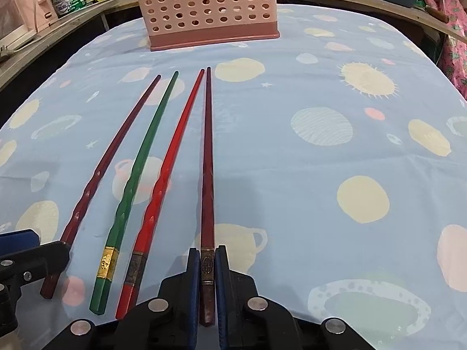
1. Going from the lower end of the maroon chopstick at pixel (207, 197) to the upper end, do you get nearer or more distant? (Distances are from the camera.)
More distant.
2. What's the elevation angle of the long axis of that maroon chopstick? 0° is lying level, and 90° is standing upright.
1 degree.
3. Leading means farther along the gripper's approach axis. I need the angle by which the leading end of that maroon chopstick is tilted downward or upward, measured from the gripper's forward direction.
39 degrees up.
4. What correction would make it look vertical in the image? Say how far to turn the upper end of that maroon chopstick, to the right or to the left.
0 degrees.
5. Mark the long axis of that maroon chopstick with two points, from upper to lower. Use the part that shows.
(208, 68) and (207, 326)
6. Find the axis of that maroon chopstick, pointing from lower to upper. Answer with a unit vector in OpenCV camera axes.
(-0.06, -0.76, 0.65)
